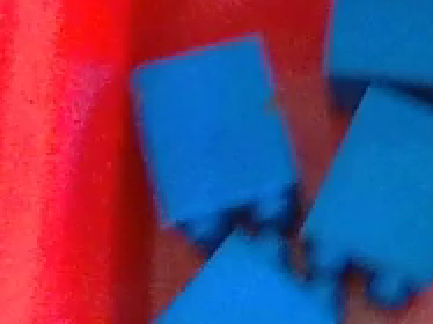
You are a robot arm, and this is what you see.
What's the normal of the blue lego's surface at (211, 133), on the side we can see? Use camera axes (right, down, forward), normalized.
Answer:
(-0.14, -0.25, -0.96)
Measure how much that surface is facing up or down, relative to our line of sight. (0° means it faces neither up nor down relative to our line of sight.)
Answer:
up by 16 degrees
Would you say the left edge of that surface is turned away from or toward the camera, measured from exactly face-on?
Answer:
away
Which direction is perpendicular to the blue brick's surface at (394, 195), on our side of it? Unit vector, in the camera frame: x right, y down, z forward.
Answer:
(-0.10, -0.25, -0.96)
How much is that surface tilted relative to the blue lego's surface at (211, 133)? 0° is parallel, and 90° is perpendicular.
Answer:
2 degrees
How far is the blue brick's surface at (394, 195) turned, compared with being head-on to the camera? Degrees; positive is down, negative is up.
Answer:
-12
